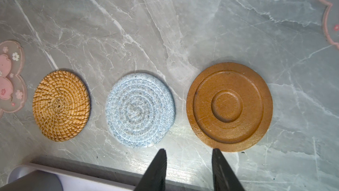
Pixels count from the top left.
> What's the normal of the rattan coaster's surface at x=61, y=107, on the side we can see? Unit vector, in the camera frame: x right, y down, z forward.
(-0.29, 0.08, -0.95)
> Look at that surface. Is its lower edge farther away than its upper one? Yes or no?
Yes
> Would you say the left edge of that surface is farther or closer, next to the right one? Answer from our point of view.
Farther
